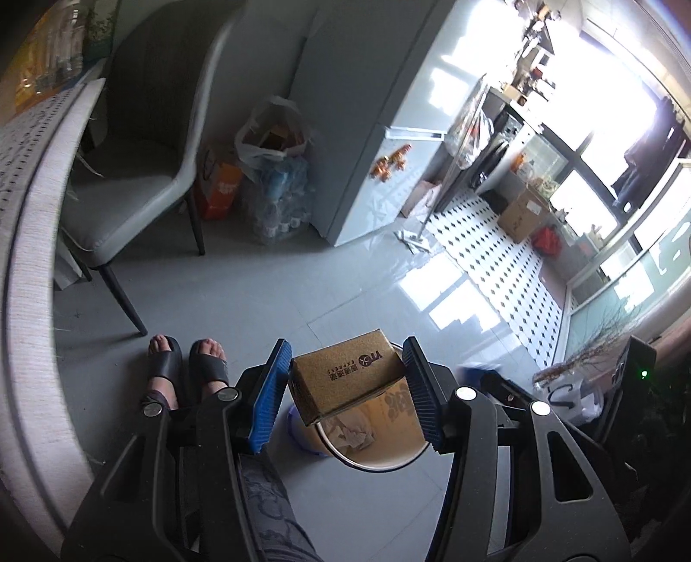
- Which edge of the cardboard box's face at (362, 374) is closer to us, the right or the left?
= left
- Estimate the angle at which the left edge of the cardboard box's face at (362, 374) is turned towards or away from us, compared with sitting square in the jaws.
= 10° towards
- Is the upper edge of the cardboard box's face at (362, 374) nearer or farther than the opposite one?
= farther
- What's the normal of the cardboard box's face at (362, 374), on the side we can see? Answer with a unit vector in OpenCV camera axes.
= x=0.19, y=-0.73, z=-0.65
